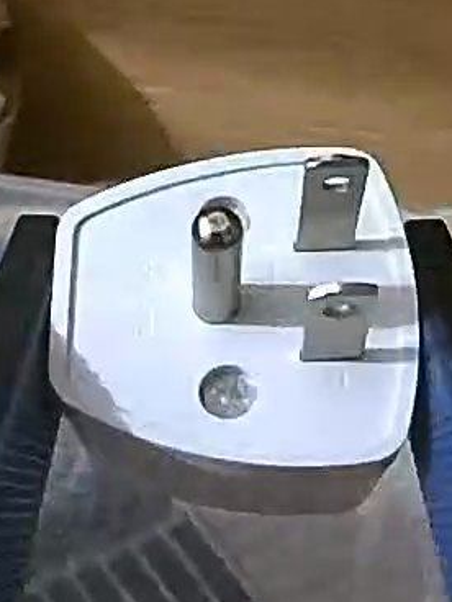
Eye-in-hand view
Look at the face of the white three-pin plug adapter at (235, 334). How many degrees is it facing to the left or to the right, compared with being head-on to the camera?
6 degrees to the left
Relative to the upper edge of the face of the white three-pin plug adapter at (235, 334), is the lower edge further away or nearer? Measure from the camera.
nearer
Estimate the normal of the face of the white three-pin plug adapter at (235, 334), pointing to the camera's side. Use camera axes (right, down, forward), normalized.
[-0.09, -0.44, -0.89]
